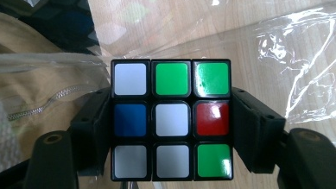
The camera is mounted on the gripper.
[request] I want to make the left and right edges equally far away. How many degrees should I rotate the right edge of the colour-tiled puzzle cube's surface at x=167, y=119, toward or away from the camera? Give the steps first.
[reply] Normal (right, down, forward): (0.07, -0.04, -1.00)
Result: Turn it 4° toward the camera
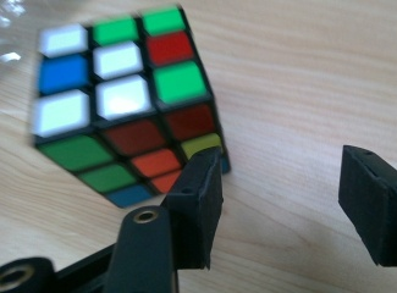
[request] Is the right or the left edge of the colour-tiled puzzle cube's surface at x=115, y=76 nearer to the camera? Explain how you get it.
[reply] Normal (right, down, forward): (-0.18, -0.50, -0.85)
Result: The right edge
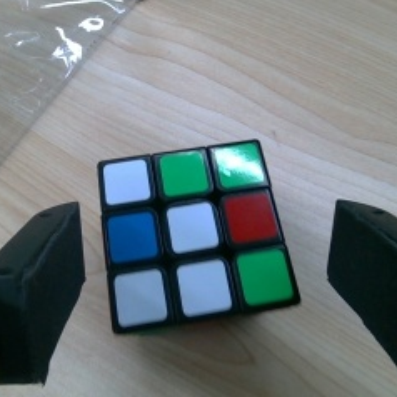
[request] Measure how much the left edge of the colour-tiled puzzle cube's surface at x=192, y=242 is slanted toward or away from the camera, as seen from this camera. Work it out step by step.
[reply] Normal (right, down, forward): (0.05, -0.32, -0.95)
Result: 2° toward the camera
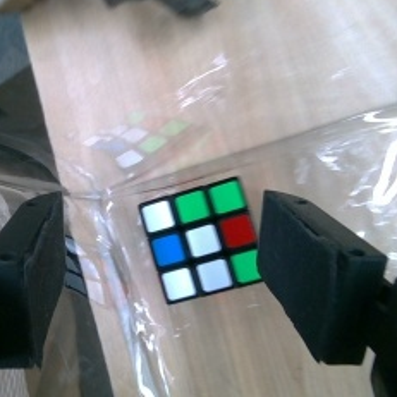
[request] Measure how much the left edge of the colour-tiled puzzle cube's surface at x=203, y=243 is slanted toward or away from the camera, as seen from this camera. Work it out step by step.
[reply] Normal (right, down, forward): (-0.02, -0.05, -1.00)
Result: 1° away from the camera
